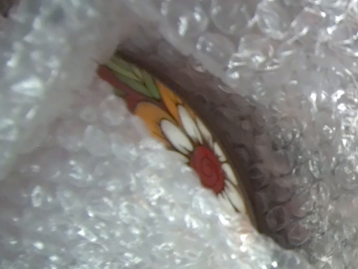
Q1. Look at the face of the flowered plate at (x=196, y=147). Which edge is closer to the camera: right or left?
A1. The right edge.

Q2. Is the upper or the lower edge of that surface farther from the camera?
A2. The lower edge.

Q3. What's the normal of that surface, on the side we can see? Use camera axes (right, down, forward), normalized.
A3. [-0.71, 0.20, -0.68]

